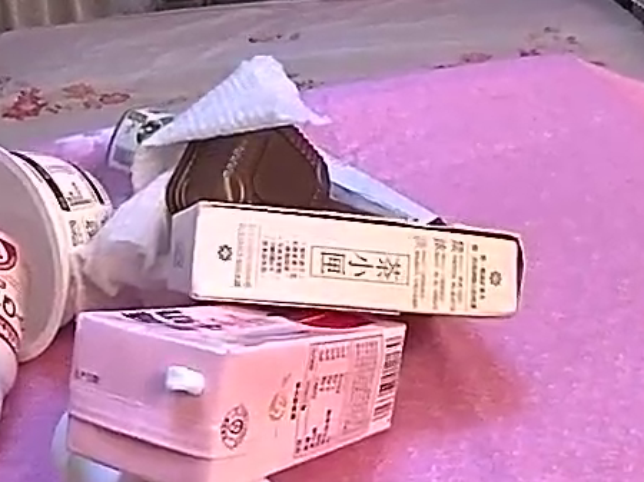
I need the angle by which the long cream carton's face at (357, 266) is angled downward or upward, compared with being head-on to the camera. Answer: 6 degrees up
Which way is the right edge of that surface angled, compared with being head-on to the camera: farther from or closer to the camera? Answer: farther
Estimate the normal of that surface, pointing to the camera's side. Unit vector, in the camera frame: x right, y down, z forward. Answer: [0.29, -0.13, -0.95]
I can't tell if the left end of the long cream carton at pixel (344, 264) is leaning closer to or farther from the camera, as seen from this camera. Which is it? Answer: closer
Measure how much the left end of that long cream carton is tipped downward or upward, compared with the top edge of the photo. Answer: 7 degrees up
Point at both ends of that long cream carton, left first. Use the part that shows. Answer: (168, 244) and (520, 285)
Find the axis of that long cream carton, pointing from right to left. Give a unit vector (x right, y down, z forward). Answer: [-0.95, -0.12, -0.28]
